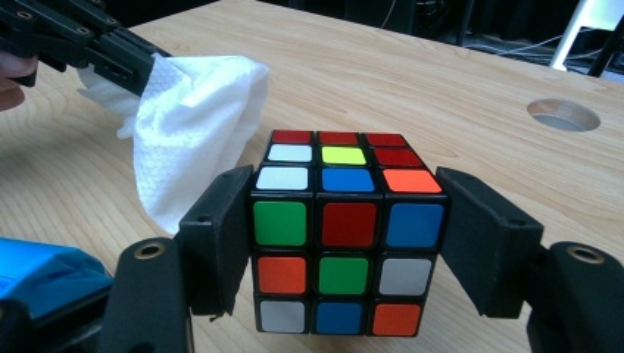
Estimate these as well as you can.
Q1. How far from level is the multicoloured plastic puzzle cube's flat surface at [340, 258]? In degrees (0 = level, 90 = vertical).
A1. 74 deg

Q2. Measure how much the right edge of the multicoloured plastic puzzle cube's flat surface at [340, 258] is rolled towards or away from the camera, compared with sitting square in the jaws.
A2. 0 deg

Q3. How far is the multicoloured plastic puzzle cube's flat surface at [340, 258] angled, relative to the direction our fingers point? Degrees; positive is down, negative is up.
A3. 9

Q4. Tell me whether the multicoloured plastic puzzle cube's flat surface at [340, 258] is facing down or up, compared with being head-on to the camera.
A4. down

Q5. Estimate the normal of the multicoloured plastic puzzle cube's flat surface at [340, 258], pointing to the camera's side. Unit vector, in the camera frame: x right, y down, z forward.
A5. (0.00, 0.45, -0.89)

